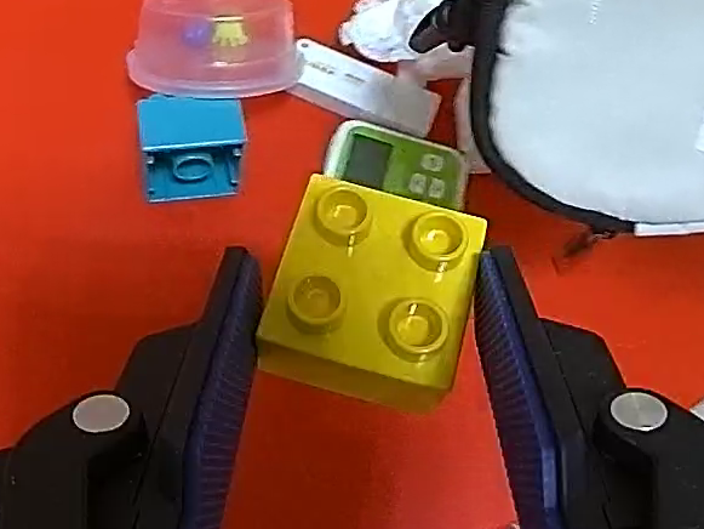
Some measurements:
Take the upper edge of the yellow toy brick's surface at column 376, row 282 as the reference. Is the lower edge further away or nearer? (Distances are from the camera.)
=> nearer
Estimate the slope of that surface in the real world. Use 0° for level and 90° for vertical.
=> 6 degrees
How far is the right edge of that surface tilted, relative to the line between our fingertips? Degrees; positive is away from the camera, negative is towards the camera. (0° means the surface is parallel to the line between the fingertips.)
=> 6
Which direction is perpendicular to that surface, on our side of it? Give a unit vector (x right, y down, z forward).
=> (0.09, -0.39, -0.92)
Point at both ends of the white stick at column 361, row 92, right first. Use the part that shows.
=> column 434, row 120 and column 287, row 64
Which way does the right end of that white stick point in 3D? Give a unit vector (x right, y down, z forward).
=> (0.94, 0.35, 0.03)
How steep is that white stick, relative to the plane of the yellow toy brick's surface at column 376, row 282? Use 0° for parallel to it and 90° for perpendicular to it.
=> 4 degrees
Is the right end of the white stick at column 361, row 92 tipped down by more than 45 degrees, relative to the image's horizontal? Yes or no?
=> no
